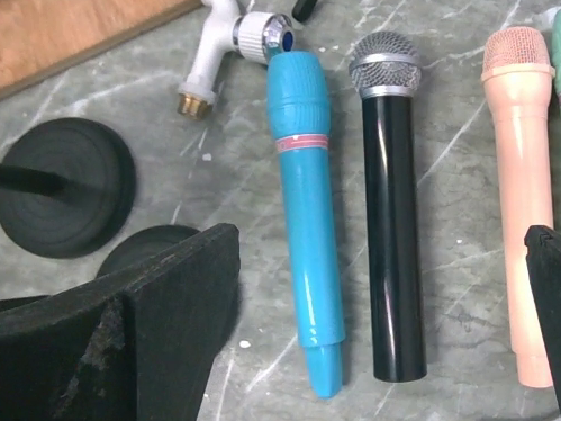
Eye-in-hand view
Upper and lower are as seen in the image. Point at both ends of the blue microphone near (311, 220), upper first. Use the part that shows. (295, 51) and (327, 398)
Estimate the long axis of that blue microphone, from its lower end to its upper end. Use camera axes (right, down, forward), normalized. (-0.09, -1.00, 0.04)
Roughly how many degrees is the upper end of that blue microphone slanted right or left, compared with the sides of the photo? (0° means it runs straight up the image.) 5 degrees left.
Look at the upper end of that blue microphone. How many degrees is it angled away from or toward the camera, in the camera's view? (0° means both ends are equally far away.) 1 degree away.
